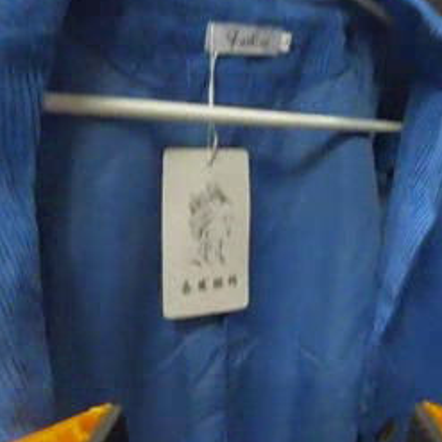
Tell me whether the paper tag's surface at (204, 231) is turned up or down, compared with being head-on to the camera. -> down
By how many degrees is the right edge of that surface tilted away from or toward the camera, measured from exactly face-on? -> away from the camera by 33 deg
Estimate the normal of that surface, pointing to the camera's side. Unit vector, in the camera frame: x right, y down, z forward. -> [0.56, 0.15, -0.82]
